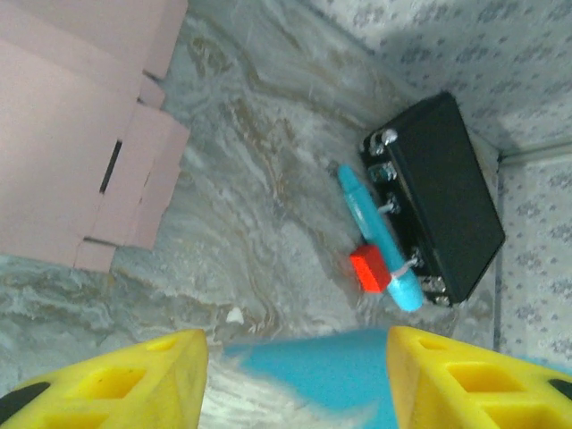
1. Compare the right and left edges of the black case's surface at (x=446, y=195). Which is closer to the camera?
left
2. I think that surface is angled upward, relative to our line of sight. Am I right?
yes
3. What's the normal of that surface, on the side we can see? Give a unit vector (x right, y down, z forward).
[0.56, -0.09, -0.82]
